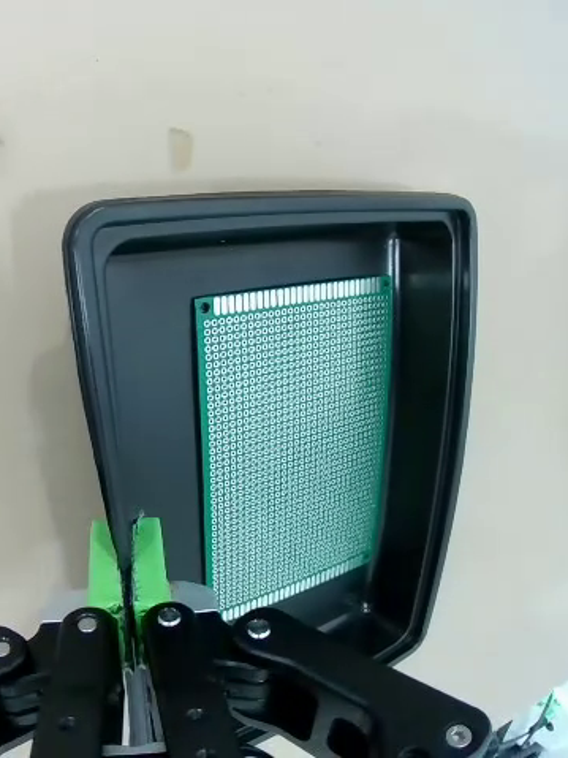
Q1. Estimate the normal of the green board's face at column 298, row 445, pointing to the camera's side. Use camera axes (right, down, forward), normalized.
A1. x=0.54, y=0.25, z=-0.81

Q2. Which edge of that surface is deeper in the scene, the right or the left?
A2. right

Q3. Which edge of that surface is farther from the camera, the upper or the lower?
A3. lower

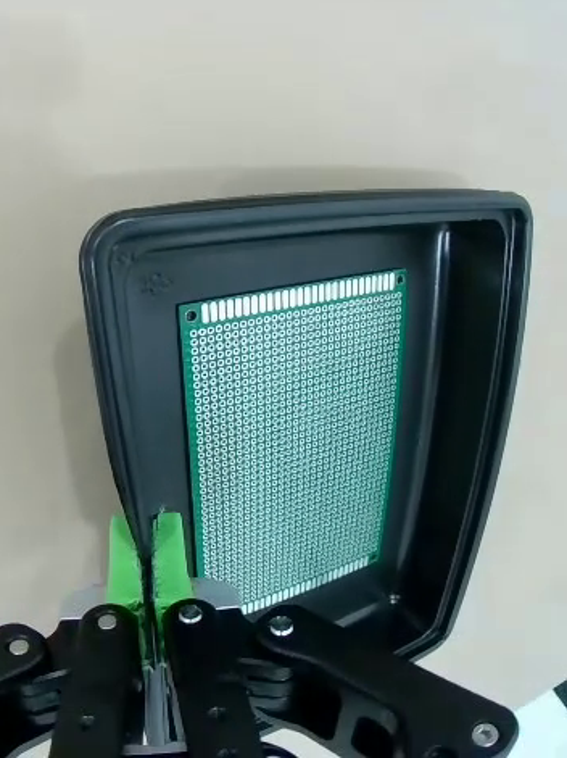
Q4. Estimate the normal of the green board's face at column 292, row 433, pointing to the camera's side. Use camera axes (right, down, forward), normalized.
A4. x=0.46, y=0.36, z=-0.81

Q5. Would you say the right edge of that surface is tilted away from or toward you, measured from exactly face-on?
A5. away

